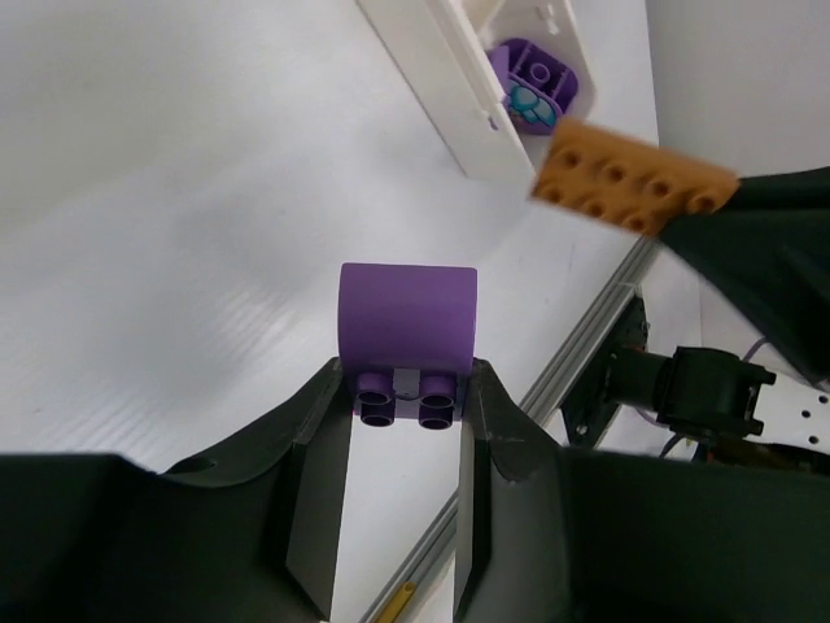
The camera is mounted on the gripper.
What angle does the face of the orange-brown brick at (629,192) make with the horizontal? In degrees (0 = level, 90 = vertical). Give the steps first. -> Normal (right, down, forward): [-0.23, 0.48, -0.85]
Up: [0.72, 0.16, -0.68]
Result: 61°
